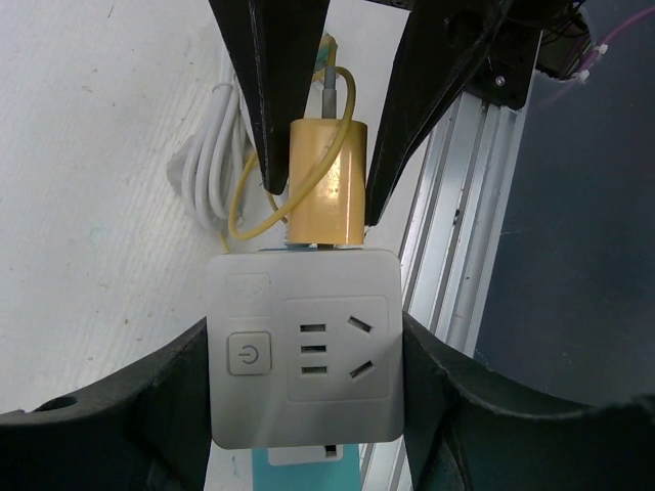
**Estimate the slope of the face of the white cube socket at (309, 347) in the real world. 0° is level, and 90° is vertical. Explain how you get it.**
Normal (right, down, forward): (0.03, 0.01, -1.00)
Up: (0.25, -0.10, -0.96)
Result: 14 degrees

